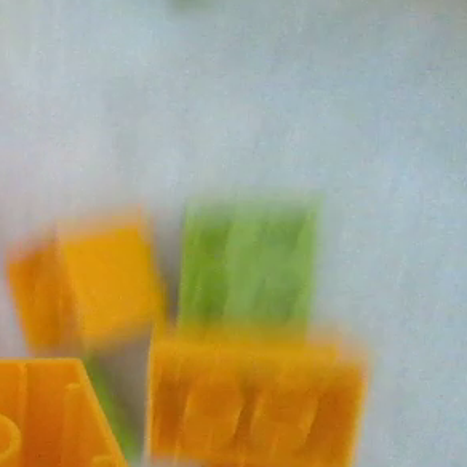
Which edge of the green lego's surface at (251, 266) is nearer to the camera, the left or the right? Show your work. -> Normal (right, down, forward): [0.12, -0.03, -0.99]
Result: Left.
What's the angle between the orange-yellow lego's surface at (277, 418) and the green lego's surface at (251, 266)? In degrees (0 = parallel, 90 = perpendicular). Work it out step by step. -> Normal (right, down, forward): [0.01, 0.27, -0.96]
Other normal: [0.12, -0.03, -0.99]
Result: 18 deg.
